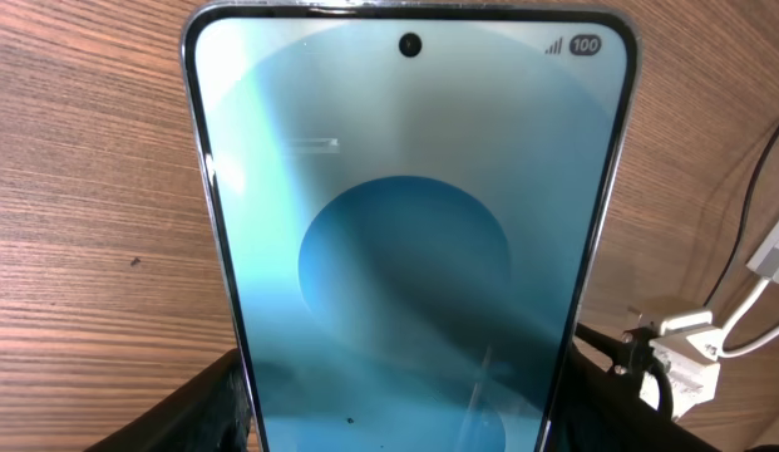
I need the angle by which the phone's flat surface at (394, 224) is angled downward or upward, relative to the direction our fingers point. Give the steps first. Normal (right, down, forward): [-0.01, 0.40, -0.92]
Fingers: [0.03, -0.44, 0.90]
Result: 3° up.
